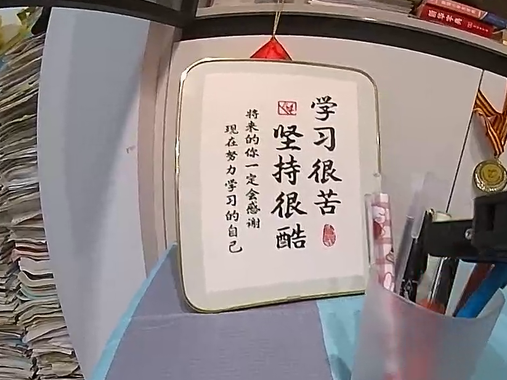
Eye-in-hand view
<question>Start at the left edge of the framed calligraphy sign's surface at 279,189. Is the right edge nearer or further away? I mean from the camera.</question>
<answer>further away</answer>
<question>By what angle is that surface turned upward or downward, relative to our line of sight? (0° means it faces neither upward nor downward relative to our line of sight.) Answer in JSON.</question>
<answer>{"direction": "up", "degrees": 13}</answer>
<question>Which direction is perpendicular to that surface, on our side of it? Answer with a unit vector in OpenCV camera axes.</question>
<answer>(0.19, -0.22, -0.96)</answer>
